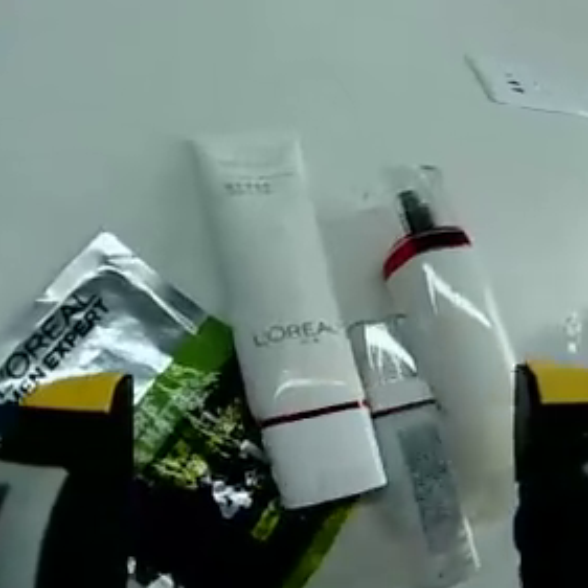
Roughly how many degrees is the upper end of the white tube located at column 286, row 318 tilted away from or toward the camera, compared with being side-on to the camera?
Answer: 29 deg away from the camera.
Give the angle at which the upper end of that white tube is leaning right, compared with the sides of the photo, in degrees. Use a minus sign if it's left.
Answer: -12
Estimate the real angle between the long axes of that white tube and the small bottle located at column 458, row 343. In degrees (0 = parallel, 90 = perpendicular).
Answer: 7 deg.
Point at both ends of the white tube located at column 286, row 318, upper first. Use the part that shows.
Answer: column 251, row 131 and column 329, row 501
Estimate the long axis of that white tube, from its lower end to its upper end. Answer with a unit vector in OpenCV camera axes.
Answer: (-0.19, -0.87, 0.45)
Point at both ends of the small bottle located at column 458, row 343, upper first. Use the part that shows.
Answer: column 406, row 167 and column 498, row 516
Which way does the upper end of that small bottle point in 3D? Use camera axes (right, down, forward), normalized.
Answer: (-0.11, -0.92, 0.36)
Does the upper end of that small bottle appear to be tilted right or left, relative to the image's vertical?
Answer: Left.
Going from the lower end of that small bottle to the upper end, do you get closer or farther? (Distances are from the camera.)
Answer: Farther.
